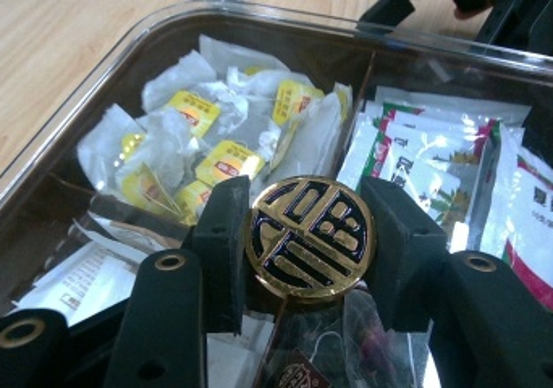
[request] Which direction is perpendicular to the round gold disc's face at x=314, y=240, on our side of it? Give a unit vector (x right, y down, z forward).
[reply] (-0.04, -0.50, -0.87)
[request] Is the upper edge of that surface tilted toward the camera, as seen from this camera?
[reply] No
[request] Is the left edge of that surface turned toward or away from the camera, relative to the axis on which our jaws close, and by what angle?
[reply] Away from the camera by 3°
